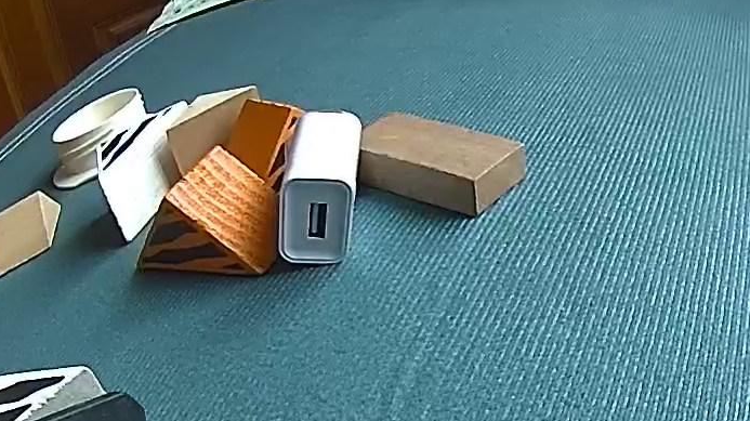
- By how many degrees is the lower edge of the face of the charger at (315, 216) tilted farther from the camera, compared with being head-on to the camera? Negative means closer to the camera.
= 32
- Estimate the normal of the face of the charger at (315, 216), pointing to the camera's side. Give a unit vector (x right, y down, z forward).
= (-0.04, 0.52, -0.86)
